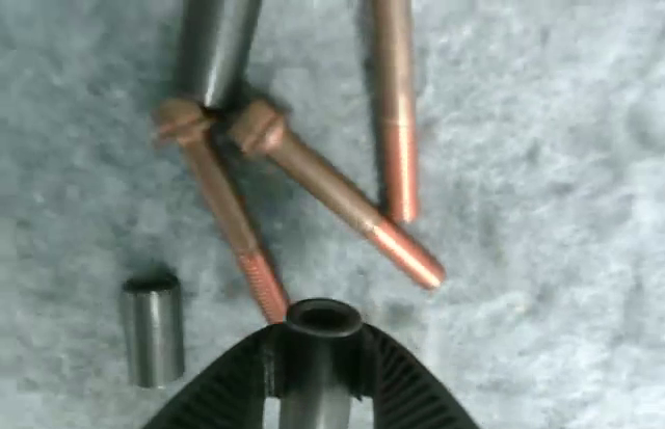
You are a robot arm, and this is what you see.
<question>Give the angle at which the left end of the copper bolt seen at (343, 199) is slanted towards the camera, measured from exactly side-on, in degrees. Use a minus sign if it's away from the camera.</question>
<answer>12</answer>
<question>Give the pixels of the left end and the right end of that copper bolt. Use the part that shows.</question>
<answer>(241, 112) and (440, 283)</answer>
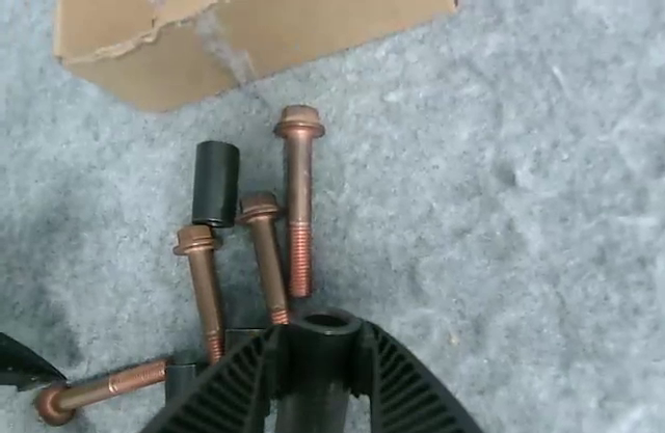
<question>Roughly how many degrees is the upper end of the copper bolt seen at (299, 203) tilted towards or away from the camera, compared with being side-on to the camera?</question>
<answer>away by 8°</answer>
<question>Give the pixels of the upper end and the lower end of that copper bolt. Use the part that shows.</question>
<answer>(298, 105) and (299, 296)</answer>
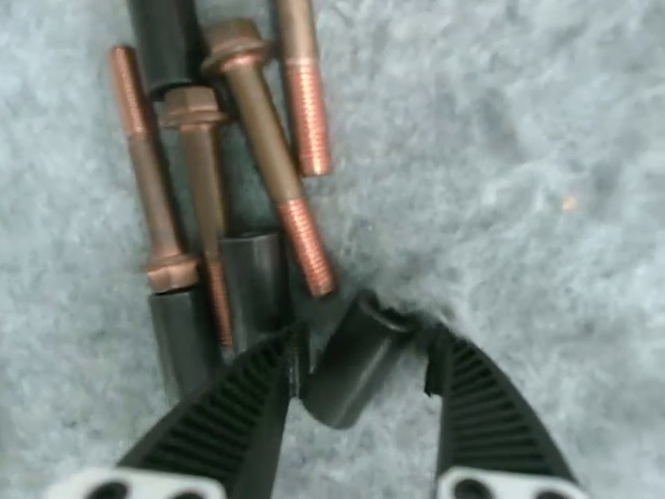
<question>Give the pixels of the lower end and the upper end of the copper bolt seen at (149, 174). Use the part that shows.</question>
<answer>(176, 289) and (119, 46)</answer>
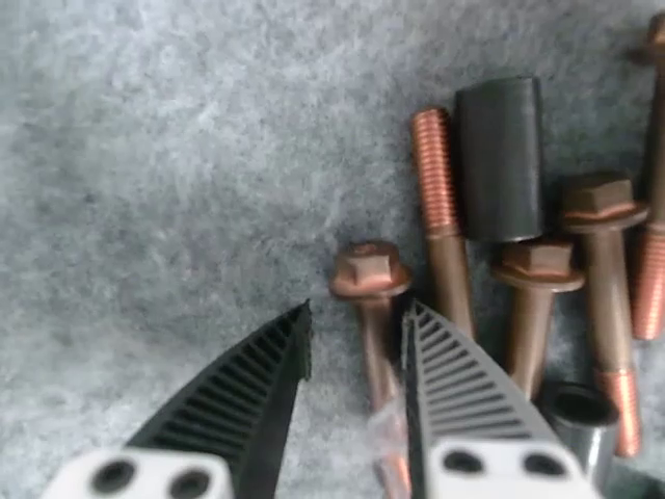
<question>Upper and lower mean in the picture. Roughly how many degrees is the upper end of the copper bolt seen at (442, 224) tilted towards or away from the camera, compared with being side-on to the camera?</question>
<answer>towards by 9°</answer>
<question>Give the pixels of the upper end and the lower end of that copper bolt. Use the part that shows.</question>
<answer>(424, 110) and (460, 337)</answer>
